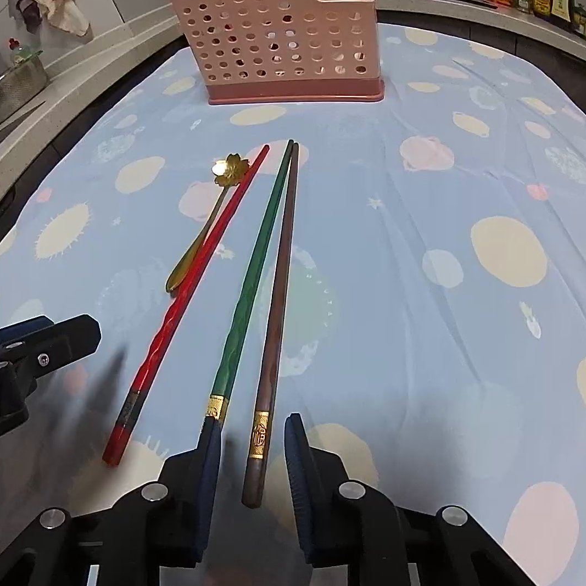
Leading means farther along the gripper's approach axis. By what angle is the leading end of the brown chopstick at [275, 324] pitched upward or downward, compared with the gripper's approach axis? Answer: 50° up
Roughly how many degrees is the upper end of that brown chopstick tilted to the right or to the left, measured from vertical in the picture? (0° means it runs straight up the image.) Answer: 7° right
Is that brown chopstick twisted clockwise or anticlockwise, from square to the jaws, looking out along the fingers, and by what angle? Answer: 10° clockwise
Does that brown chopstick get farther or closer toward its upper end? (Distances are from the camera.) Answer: farther
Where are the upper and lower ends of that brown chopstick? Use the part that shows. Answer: [296, 141] and [250, 508]
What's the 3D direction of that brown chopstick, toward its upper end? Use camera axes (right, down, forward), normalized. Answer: [0.08, -0.83, 0.55]
